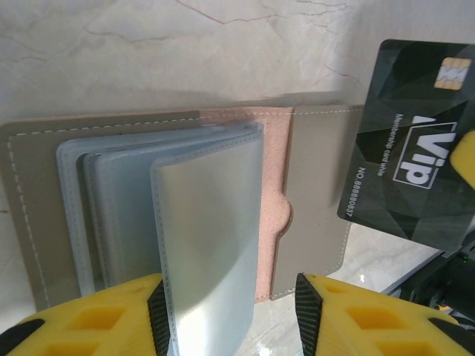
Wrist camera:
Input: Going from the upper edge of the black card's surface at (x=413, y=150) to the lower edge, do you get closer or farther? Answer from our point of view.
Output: farther
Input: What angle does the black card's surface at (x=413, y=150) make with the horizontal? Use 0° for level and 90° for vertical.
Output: 67 degrees
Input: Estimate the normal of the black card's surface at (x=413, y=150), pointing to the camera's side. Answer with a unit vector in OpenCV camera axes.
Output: x=-0.53, y=0.31, z=-0.79
